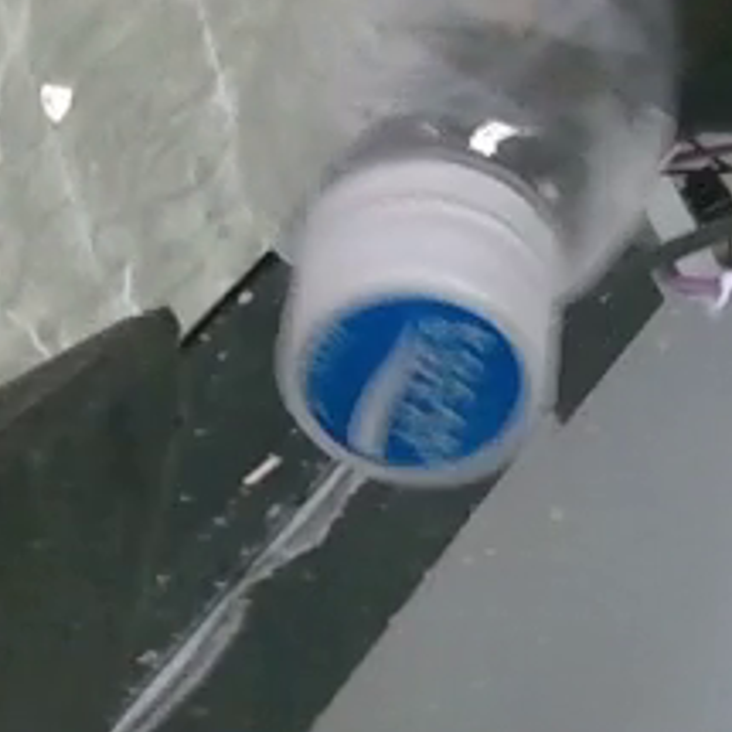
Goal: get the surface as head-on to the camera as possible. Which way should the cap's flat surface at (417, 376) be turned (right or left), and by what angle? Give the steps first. Normal (right, down, forward): (-0.06, 0.57, -0.82)
Result: turn it 2 degrees right
